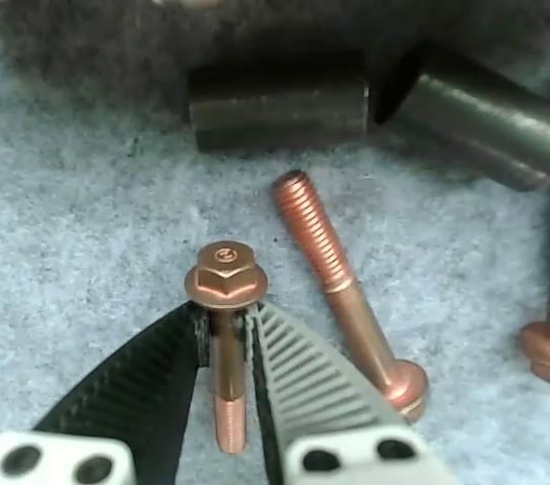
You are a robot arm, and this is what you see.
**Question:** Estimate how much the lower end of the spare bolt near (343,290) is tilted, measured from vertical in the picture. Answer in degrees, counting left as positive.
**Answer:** -27

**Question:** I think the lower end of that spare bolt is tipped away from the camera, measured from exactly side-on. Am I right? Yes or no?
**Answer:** Yes.

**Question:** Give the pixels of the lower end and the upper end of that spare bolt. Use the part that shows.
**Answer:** (410,422) and (284,174)

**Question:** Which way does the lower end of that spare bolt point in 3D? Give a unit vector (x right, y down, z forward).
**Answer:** x=0.45, y=0.83, z=0.32

